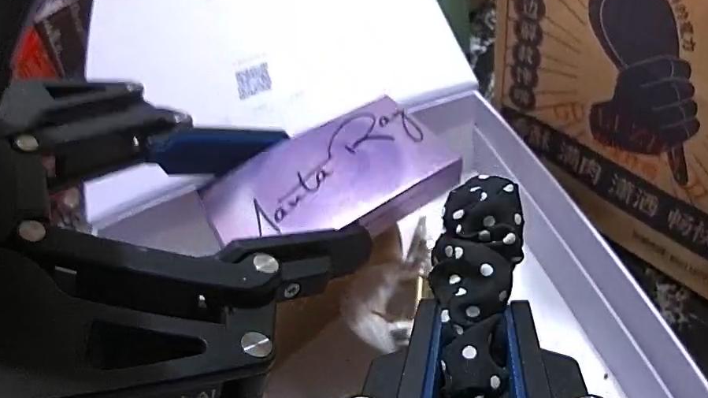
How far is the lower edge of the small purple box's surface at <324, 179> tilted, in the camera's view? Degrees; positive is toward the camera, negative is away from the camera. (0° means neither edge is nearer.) 37
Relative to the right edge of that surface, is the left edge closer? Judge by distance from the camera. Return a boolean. false
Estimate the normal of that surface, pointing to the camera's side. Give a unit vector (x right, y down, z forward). [-0.20, -0.55, -0.81]
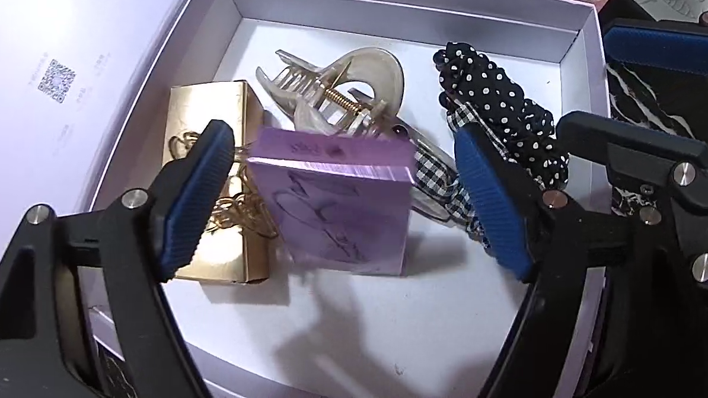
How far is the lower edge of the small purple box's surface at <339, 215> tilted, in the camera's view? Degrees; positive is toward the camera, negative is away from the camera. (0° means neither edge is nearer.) -62
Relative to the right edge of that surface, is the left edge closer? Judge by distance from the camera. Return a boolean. false
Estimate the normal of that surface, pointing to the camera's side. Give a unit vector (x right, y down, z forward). [-0.12, 0.85, -0.51]
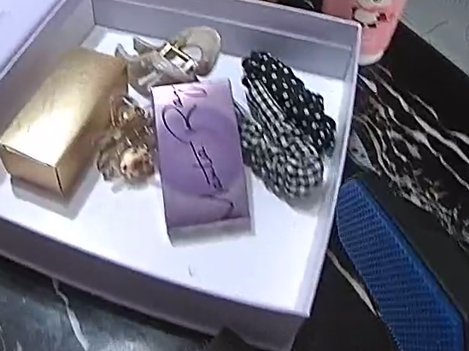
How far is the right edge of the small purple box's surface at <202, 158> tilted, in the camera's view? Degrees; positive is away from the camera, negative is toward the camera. 4
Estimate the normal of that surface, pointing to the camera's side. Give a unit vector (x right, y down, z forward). [0.12, -0.15, -0.98]
